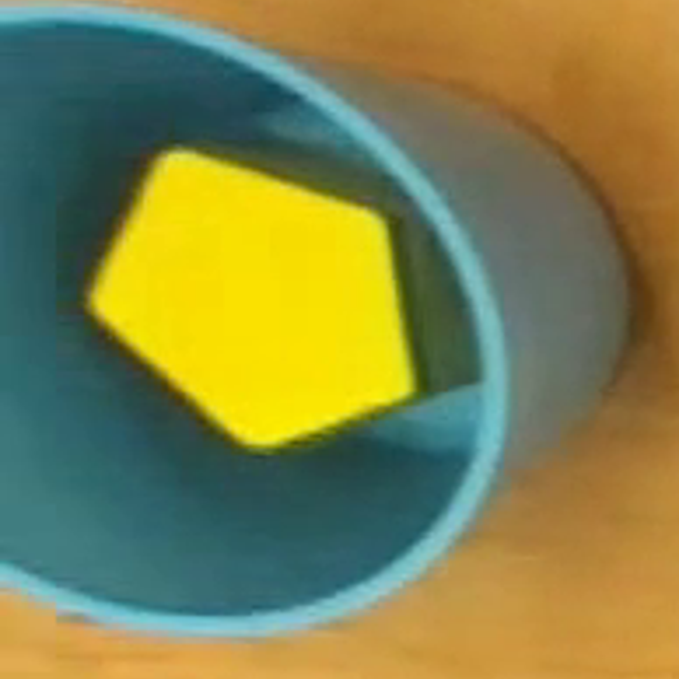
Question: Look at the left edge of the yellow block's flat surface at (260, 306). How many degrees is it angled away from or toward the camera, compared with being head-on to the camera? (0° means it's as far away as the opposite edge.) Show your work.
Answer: Normal (right, down, forward): x=-0.22, y=0.26, z=-0.94
Result: 14° away from the camera.

